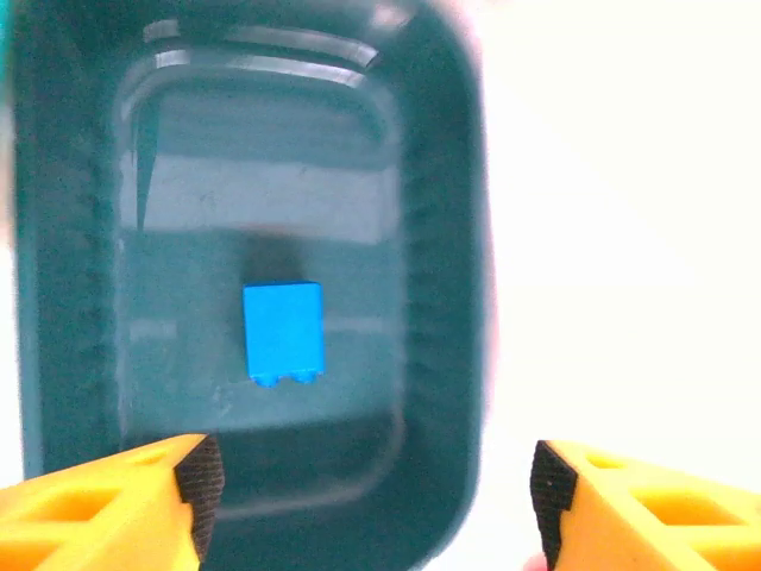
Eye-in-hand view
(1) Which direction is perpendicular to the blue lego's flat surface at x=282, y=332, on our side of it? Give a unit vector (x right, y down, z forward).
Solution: (0.30, 0.04, -0.95)
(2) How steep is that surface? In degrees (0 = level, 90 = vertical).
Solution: 1°
